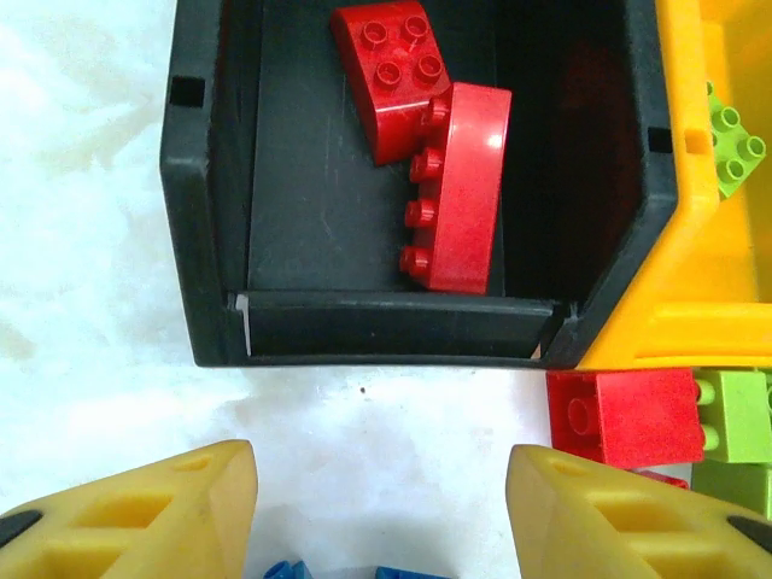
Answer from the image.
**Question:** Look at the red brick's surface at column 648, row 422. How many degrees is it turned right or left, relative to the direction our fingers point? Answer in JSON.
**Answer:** {"direction": "right", "degrees": 12}

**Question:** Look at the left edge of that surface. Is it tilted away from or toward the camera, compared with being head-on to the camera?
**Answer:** toward

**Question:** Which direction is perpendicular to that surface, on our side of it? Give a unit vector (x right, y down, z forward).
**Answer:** x=0.19, y=-0.15, z=-0.97

